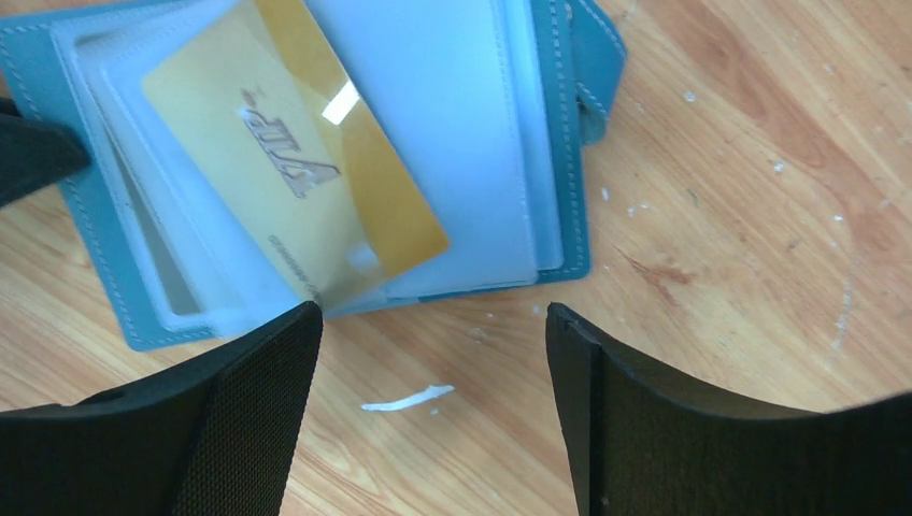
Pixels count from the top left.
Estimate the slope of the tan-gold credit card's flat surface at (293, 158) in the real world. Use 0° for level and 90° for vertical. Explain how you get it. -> Normal (right, down, forward): [-0.03, 0.32, -0.95]
Up: [0.04, 0.22, -0.97]
Result: 7°
